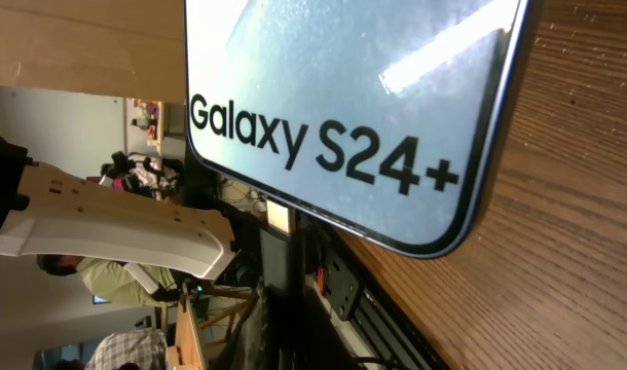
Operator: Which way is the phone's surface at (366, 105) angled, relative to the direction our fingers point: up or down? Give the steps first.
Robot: Normal (right, down, forward): (-0.60, 0.12, -0.79)
Fingers: (-0.04, -0.42, 0.91)
Result: up
